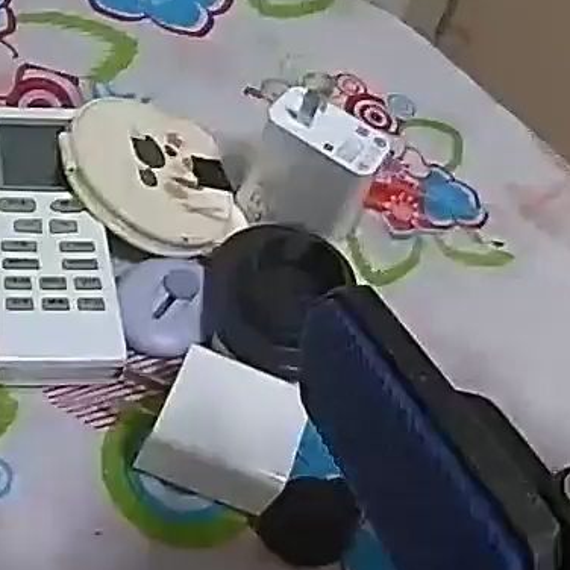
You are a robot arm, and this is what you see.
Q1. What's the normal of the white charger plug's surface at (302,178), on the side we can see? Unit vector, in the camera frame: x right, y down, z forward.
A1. [-0.44, 0.56, -0.70]

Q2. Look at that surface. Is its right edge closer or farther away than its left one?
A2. Closer

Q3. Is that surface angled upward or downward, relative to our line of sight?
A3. Downward

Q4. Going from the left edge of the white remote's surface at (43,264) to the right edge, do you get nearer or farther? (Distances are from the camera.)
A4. Farther

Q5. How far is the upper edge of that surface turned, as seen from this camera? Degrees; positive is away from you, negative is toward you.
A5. 39

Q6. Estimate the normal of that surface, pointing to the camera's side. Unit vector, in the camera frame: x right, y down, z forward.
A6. [0.32, -0.61, -0.72]

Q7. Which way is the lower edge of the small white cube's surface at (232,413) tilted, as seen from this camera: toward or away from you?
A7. Toward me

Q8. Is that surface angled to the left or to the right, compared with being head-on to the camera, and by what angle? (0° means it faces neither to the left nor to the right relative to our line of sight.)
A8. 21 deg to the right

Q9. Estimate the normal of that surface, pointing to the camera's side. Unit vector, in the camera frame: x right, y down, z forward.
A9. [0.34, -0.61, -0.72]

